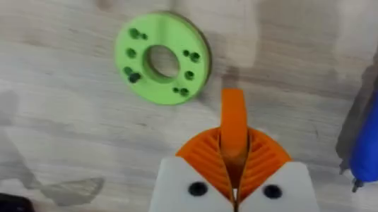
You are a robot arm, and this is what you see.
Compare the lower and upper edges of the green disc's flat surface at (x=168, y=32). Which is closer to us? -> The upper edge
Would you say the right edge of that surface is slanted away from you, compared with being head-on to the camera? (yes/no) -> No
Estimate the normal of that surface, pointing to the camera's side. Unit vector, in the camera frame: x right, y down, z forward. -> (-0.21, 0.46, -0.86)
